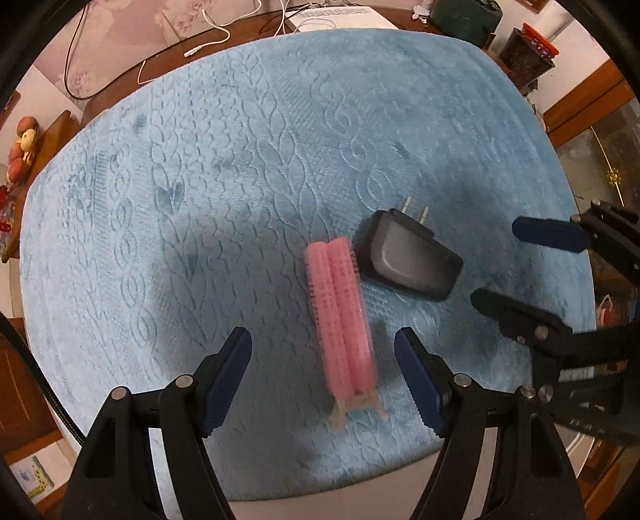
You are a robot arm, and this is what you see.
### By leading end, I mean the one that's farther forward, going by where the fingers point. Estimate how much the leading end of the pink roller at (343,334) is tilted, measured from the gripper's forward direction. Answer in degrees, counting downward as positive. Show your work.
Ends: upper (328,240); lower (356,427)
Axis, lower to upper (right, down, forward): (-0.15, -0.98, 0.12)
Fingers: (-0.01, -0.23, 0.97)
Result: -69

